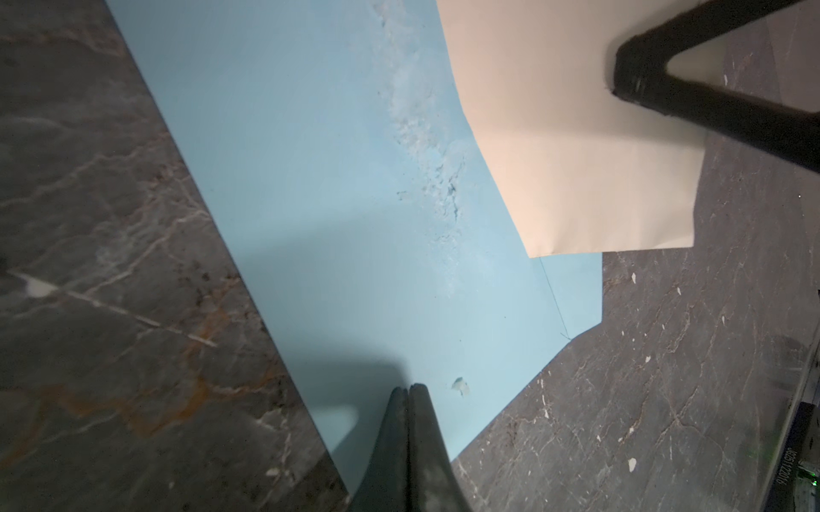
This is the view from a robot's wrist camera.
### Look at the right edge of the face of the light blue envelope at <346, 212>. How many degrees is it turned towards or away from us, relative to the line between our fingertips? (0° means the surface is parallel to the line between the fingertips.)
24 degrees away.

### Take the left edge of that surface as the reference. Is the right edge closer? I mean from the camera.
Nope.

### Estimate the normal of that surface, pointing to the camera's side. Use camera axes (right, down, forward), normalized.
[0.41, 0.02, -0.91]

